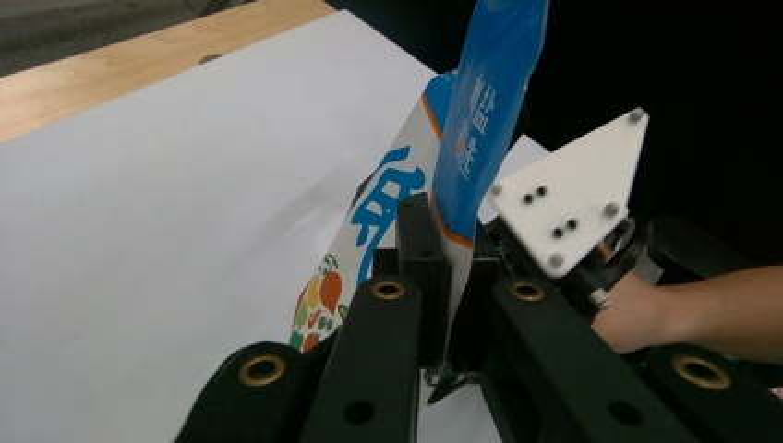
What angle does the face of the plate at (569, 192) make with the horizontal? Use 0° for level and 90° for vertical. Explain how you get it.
Normal (right, down, forward): [-0.24, -0.47, -0.85]
Up: [0.34, -0.56, -0.75]
Result: 35 degrees
